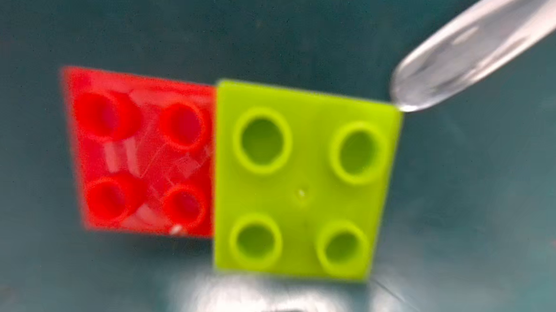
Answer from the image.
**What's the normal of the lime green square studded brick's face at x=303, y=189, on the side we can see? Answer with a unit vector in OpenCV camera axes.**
x=0.02, y=0.01, z=-1.00

